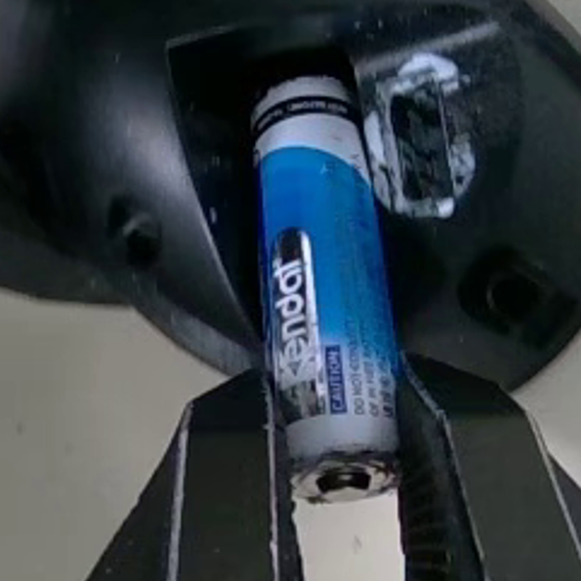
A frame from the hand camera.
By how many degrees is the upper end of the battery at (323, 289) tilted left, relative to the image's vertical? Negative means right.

6

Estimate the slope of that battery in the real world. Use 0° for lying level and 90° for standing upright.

14 degrees

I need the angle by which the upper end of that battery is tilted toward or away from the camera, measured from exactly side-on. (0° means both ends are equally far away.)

Away from the camera by 27 degrees

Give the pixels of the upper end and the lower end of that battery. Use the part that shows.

(299, 75) and (345, 499)

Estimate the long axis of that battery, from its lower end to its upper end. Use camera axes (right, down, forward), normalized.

(-0.08, -0.90, 0.43)

